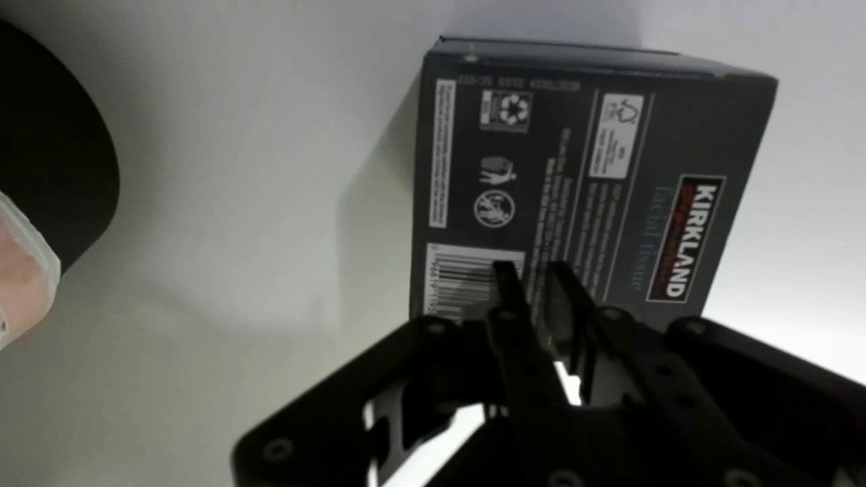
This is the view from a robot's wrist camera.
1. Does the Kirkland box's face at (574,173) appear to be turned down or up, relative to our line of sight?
Down
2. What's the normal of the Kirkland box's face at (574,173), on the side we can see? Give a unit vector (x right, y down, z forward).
[-0.08, 0.45, -0.89]
